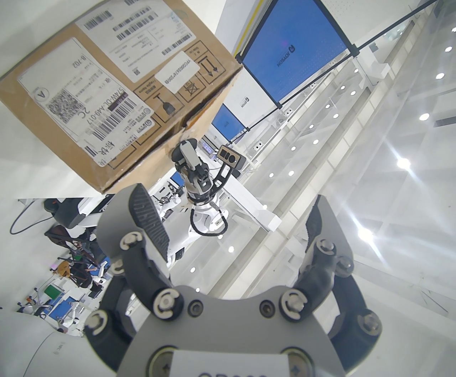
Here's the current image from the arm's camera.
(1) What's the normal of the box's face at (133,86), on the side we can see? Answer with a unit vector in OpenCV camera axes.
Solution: (0.32, 0.01, -0.95)
